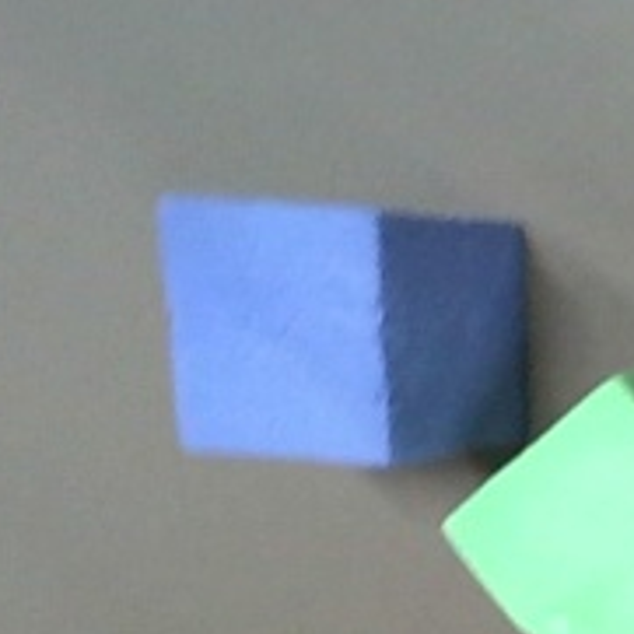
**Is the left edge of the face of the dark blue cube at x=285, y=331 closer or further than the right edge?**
further

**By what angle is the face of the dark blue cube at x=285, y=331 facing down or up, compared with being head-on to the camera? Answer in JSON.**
{"direction": "down", "degrees": 5}

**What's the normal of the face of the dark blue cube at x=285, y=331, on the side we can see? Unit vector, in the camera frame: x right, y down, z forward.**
x=-0.61, y=0.05, z=-0.79

